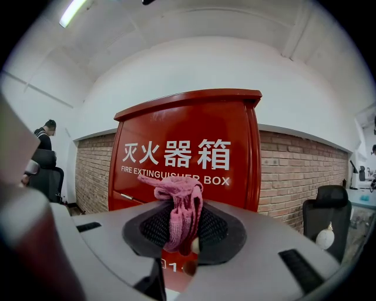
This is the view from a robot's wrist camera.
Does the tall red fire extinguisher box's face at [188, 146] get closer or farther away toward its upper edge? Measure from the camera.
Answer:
farther away
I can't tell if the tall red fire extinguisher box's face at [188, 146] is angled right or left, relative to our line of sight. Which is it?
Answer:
left
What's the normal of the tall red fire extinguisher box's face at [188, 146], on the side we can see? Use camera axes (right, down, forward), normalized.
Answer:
(-0.27, -0.17, -0.95)
